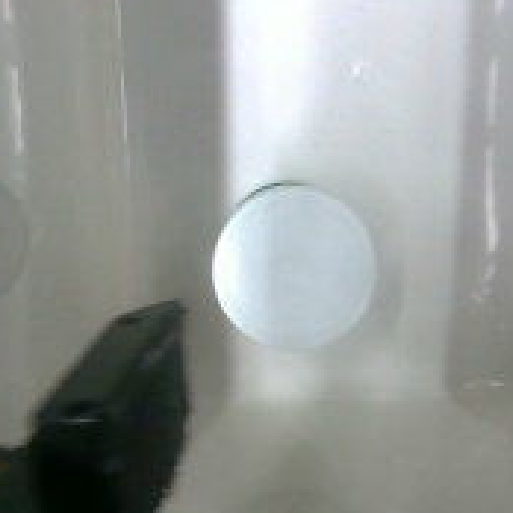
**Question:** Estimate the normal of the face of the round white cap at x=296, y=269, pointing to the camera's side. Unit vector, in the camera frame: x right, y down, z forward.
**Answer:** x=-0.04, y=0.09, z=-1.00

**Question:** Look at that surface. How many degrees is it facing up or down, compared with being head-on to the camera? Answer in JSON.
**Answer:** {"direction": "down", "degrees": 6}

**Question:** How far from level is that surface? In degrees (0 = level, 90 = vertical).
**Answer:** 4 degrees

